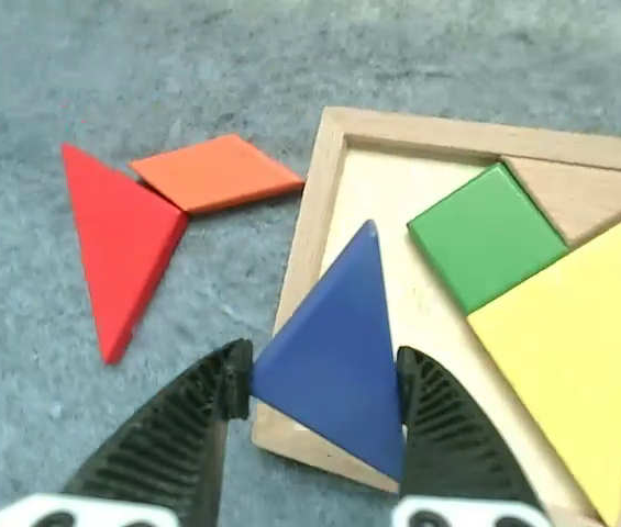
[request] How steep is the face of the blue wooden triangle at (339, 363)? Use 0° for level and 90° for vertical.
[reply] 29 deg
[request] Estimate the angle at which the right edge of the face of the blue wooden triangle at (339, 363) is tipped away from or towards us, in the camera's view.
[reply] away by 12 deg
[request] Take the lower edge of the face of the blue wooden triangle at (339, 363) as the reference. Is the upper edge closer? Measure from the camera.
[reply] yes
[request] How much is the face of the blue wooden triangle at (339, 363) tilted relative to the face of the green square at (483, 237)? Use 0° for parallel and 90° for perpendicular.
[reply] 29 deg
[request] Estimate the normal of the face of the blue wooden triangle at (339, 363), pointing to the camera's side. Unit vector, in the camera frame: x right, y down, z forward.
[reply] [0.14, 0.15, -0.98]
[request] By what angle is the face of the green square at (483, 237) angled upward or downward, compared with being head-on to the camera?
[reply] up by 12 deg
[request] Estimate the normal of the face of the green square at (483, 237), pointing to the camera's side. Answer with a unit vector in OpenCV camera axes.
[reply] [-0.26, -0.15, -0.95]
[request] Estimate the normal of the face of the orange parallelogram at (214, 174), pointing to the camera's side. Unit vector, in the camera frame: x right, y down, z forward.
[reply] [-0.29, -0.10, -0.95]
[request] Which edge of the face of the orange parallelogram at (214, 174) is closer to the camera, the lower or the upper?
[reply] lower
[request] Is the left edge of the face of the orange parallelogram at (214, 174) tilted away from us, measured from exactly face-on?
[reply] yes
